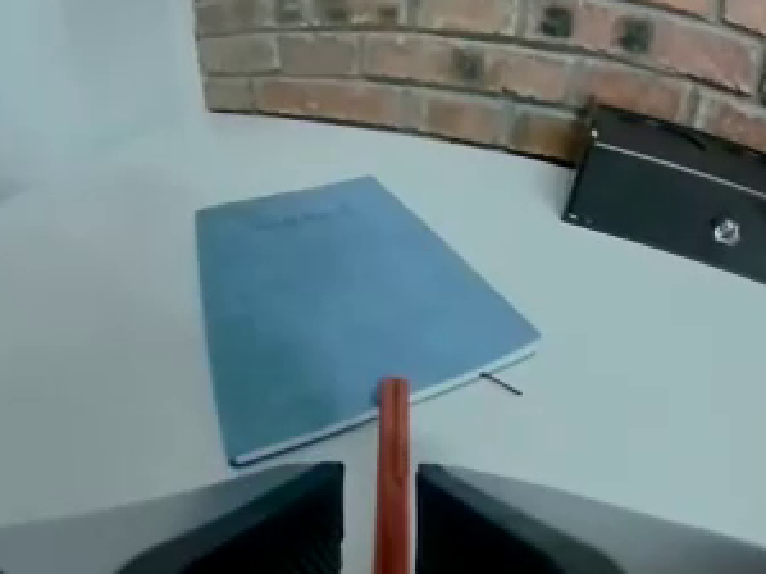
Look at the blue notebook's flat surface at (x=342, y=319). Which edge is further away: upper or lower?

Upper.

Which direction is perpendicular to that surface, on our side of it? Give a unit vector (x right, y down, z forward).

[0.00, -0.77, -0.64]

